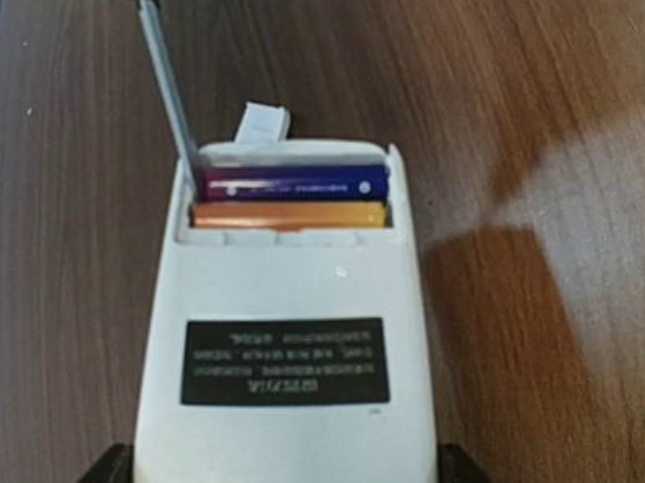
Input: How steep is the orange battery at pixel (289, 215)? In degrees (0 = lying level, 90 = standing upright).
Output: 38°
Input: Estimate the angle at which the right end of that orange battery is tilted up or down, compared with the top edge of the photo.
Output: 1° down
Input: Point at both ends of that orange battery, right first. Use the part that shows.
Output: (384, 216) and (193, 214)
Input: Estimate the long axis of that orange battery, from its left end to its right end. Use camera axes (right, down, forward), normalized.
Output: x=1.00, y=0.01, z=0.03
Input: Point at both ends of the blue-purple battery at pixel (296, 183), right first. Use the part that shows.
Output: (388, 183) and (205, 184)
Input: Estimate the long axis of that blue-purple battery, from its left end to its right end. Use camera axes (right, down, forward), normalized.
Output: x=1.00, y=-0.01, z=0.02
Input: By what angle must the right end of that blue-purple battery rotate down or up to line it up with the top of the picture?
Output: turn it 1° down
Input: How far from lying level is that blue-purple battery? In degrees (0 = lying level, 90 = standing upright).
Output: 37°
